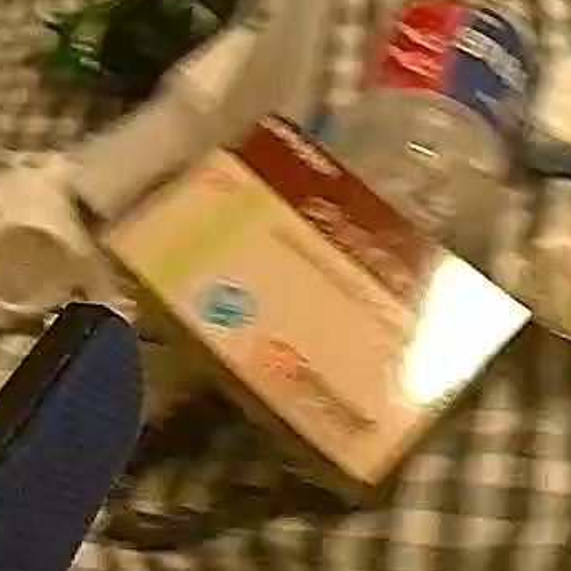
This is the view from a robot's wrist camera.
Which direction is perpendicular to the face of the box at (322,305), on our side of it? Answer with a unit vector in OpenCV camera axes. x=0.01, y=-0.45, z=-0.89
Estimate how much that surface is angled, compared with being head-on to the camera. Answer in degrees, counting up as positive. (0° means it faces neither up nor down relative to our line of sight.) 26
